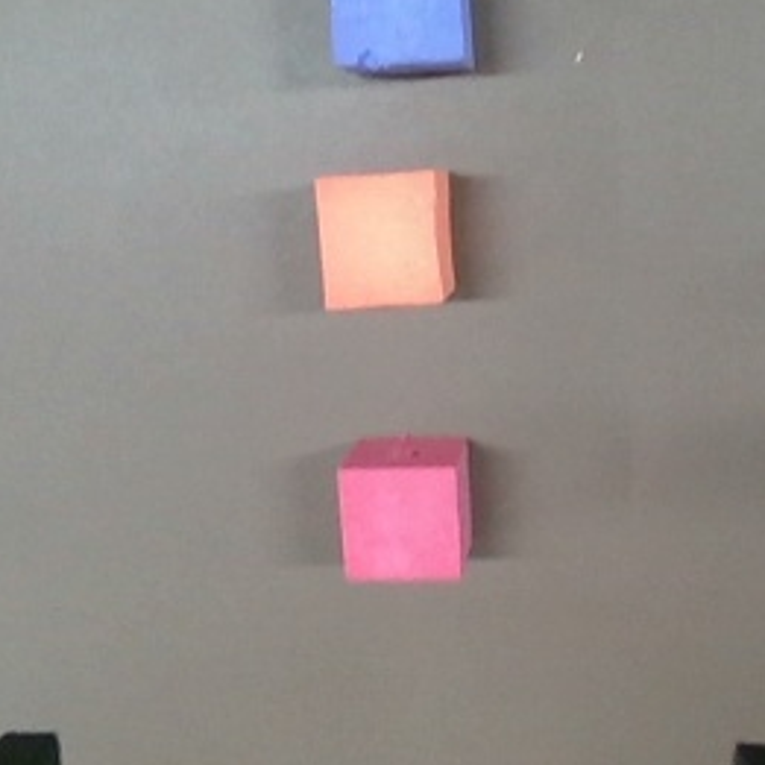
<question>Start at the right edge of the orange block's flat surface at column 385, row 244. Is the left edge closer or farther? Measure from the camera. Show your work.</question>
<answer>Normal (right, down, forward): [-0.16, 0.18, -0.97]
Result: Farther</answer>
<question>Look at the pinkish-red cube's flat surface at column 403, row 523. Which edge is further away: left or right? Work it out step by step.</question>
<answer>Normal (right, down, forward): [-0.17, 0.19, -0.97]
Result: Left</answer>
